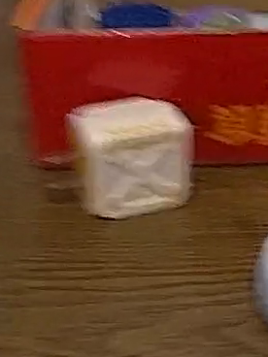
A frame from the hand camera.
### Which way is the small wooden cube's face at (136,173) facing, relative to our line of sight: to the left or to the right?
right

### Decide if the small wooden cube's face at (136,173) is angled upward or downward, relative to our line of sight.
down

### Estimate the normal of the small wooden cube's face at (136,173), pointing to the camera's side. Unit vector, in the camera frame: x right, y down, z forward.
[0.28, 0.49, -0.83]

